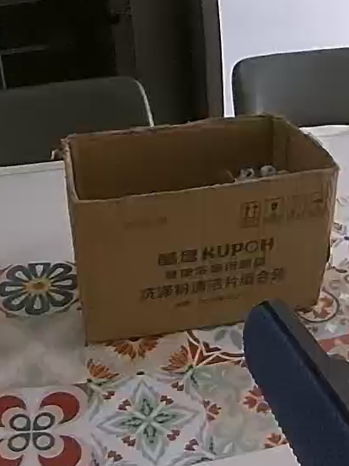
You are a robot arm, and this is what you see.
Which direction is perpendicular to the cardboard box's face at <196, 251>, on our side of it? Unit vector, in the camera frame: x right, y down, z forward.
[0.20, 0.52, -0.83]
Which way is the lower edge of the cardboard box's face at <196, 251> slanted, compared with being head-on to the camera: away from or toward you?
Away
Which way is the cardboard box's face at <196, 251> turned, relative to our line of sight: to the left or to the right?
Right
